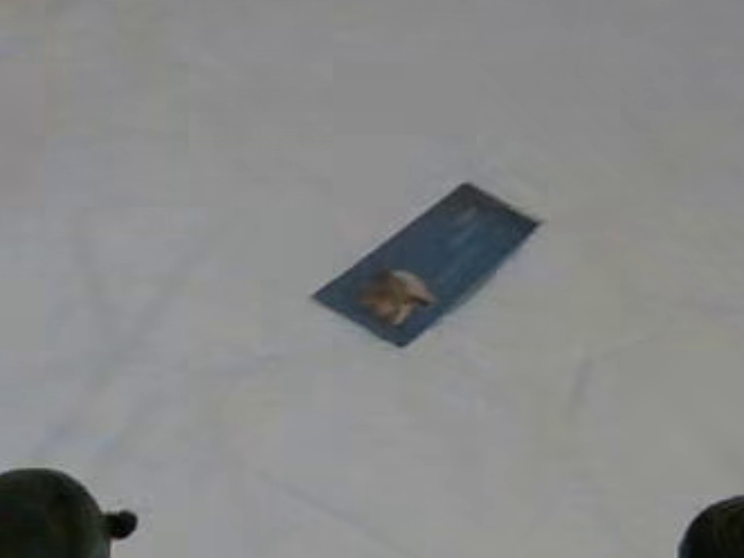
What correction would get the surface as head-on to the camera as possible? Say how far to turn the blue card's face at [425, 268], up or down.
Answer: Turn it down by 54°
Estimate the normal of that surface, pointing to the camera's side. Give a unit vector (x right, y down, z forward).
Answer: (0.13, -0.80, -0.59)
